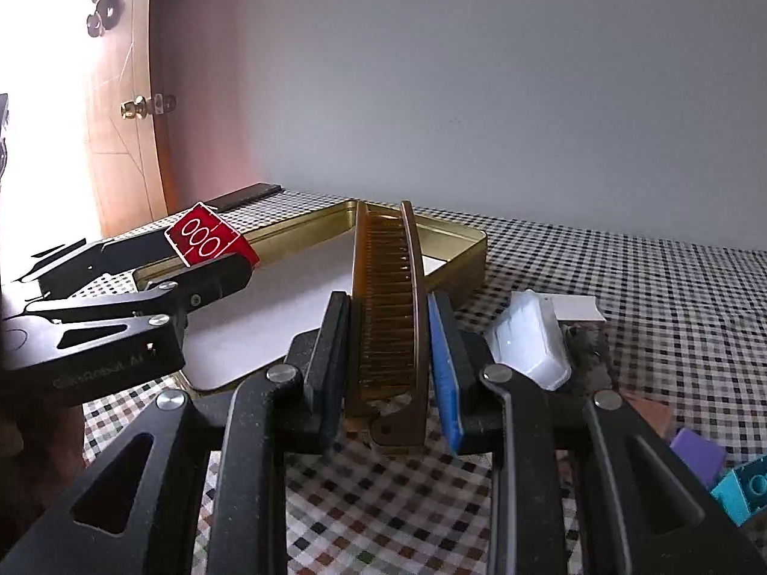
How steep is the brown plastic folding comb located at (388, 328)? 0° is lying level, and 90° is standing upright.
27 deg

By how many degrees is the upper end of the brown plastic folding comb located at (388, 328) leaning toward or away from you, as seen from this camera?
away by 30 deg

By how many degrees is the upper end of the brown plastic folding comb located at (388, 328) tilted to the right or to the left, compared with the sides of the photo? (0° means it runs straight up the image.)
left by 1 deg

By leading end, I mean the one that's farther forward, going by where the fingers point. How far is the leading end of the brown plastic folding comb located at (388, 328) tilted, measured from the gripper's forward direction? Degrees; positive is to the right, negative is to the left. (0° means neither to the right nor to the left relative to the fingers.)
0

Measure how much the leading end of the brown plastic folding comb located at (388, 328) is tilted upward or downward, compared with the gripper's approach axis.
up by 30 deg

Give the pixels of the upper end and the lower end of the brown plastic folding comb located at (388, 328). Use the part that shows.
(386, 201) and (389, 453)

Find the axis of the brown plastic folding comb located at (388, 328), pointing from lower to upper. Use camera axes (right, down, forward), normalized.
(0.00, -0.84, 0.54)

